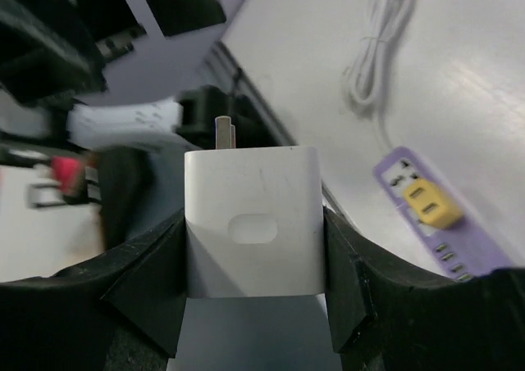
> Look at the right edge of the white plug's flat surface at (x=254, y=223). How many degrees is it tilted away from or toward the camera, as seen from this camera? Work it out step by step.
Normal (right, down, forward): x=-0.08, y=-0.12, z=-0.99
Result: 6 degrees toward
